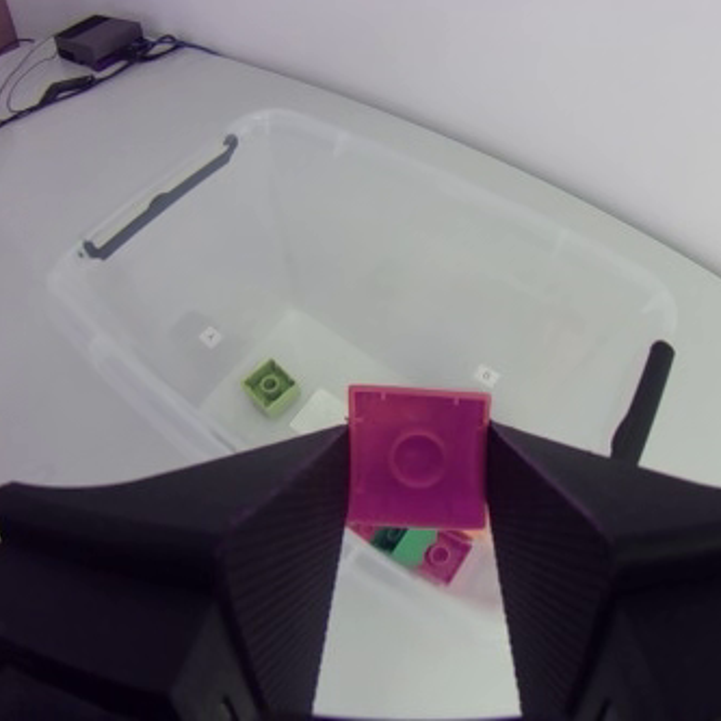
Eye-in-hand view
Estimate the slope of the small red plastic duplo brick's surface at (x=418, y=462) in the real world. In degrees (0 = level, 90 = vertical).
34 deg
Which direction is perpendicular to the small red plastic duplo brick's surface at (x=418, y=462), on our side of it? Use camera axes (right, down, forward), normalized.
x=-0.18, y=0.04, z=-0.98
